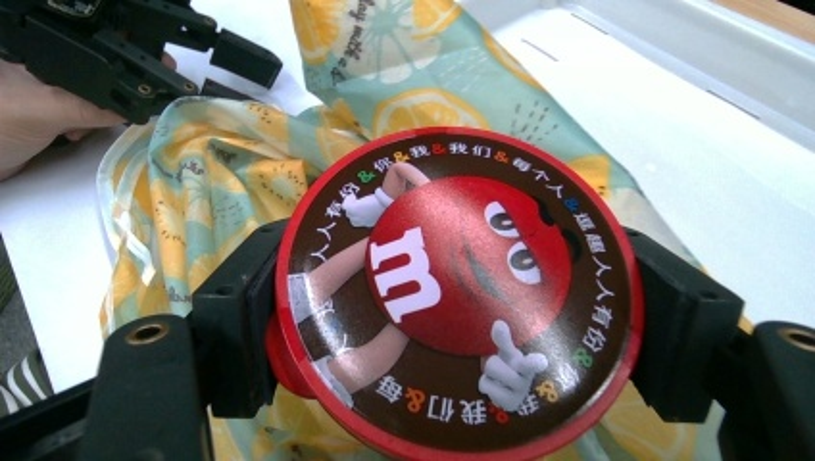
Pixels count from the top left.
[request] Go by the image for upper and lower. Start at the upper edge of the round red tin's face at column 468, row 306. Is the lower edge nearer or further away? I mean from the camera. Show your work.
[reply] Normal (right, down, forward): x=0.04, y=-0.44, z=-0.90
Result: nearer
